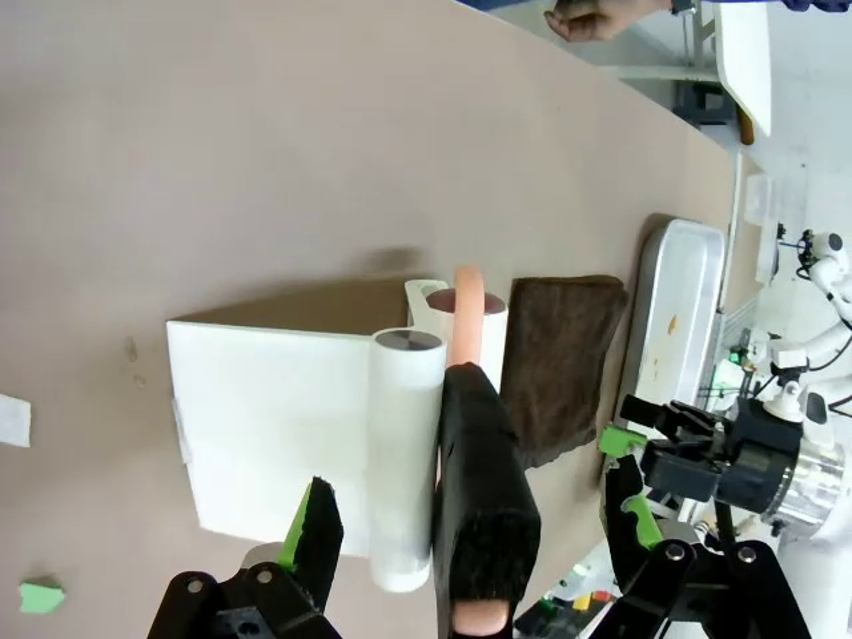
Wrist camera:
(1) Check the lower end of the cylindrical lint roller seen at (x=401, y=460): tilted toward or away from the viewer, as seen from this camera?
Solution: away from the viewer
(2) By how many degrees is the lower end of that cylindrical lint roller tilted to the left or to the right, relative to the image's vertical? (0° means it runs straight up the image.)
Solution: to the left by 3°
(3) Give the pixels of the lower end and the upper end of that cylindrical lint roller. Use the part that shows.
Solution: (x=395, y=591) and (x=408, y=329)
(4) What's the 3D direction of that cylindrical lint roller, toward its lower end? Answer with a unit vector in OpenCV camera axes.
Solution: [-0.06, 0.96, 0.26]
